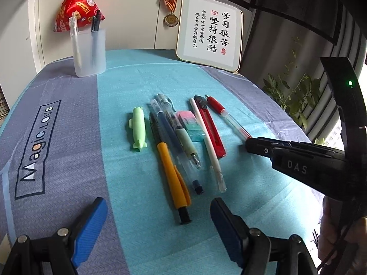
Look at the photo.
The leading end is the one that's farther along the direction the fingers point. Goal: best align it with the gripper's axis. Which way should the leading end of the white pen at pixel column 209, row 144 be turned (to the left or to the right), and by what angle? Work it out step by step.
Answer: Ends: upper column 191, row 98; lower column 223, row 192
Axis, lower to upper (right, down, forward): (-0.15, -0.70, 0.70)
Fingers: (-0.15, -0.14, 0.98)
Result: turn it 4° right
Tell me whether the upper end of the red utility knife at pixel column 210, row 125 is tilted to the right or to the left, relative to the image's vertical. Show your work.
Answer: Ends: upper column 197, row 94; lower column 221, row 157
Result: left
